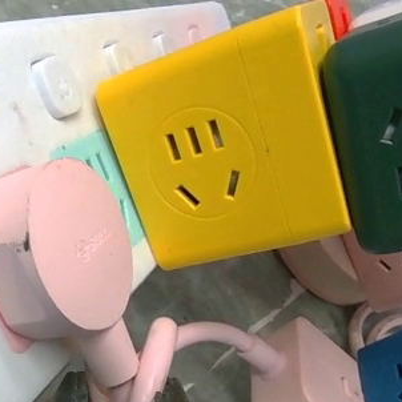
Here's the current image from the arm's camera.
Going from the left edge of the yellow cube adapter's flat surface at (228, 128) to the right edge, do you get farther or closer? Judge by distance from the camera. closer
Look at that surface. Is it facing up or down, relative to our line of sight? down
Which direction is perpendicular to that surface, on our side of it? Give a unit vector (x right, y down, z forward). (-0.24, 0.29, -0.93)
